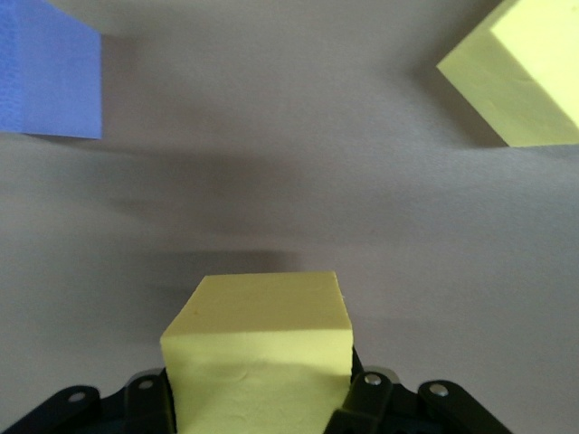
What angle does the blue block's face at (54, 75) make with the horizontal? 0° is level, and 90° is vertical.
87°
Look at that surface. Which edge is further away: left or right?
right
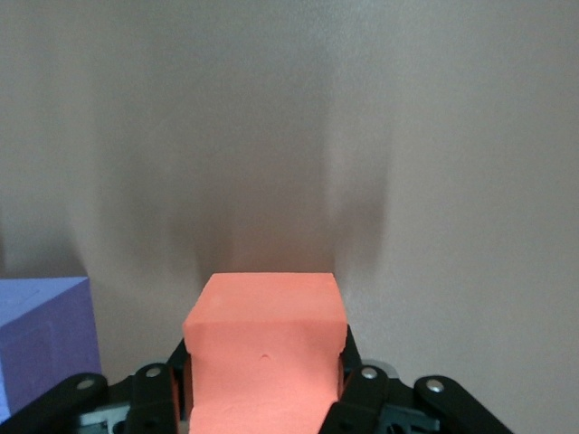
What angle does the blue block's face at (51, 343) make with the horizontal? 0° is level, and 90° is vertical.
90°
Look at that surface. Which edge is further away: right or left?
right
